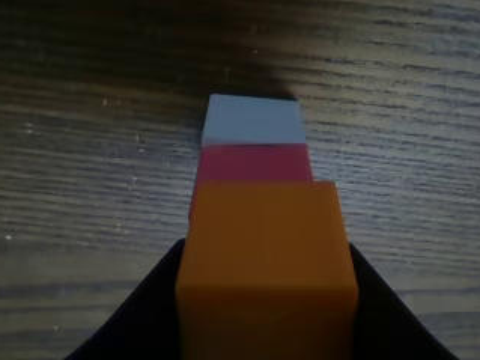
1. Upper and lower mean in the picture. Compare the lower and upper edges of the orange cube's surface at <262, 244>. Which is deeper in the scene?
The upper edge.
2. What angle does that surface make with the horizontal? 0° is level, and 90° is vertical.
83 degrees.
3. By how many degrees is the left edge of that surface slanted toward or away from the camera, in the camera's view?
3 degrees toward the camera.
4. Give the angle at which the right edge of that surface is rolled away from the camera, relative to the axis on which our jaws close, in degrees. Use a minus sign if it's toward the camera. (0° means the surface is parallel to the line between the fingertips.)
3
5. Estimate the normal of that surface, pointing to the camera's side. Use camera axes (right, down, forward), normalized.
(0.01, -0.77, -0.64)
